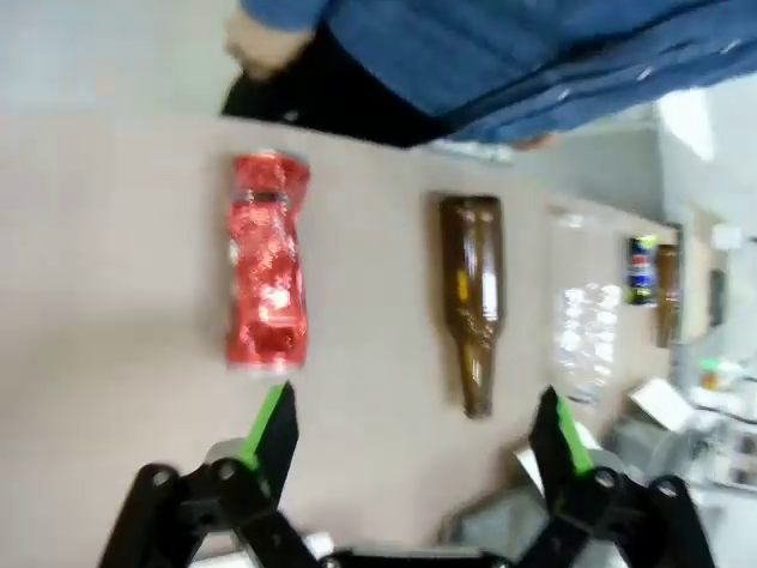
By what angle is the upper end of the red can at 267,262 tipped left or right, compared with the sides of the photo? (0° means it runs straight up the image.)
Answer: 1 deg left
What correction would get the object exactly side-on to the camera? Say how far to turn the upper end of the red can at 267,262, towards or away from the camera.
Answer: turn it 6 deg towards the camera
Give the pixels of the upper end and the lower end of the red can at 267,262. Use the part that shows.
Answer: 266,151 and 272,372
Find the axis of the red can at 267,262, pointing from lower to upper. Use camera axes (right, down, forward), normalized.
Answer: [-0.04, -1.00, 0.03]
